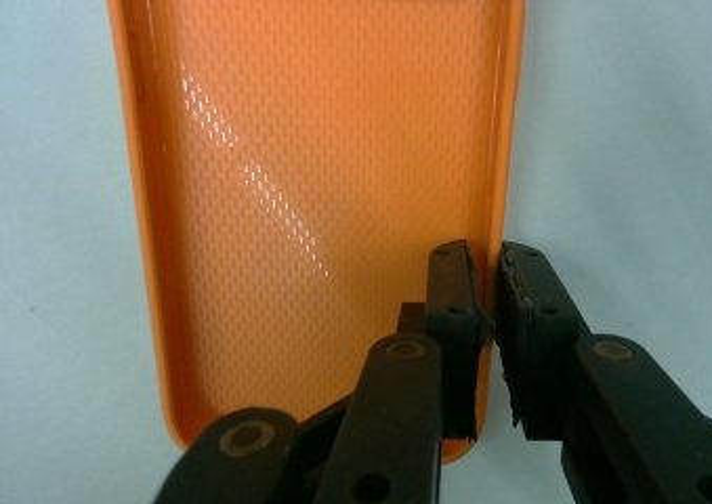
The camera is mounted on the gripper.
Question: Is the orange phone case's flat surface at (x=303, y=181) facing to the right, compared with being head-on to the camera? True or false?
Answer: false

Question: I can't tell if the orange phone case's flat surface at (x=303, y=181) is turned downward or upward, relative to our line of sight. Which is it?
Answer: downward

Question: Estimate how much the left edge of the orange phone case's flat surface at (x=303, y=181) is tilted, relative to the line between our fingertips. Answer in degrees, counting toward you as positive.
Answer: 3

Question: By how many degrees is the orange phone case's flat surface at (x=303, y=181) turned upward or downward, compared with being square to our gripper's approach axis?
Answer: upward by 1 degree

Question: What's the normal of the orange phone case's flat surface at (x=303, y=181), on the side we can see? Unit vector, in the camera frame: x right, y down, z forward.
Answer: (-0.12, 0.29, -0.95)

